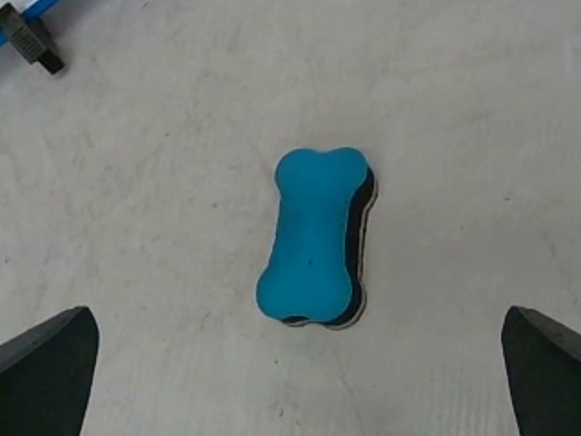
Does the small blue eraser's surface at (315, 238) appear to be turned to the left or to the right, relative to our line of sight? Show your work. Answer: Normal (right, down, forward): (-0.29, -0.36, -0.89)
Result: Left.
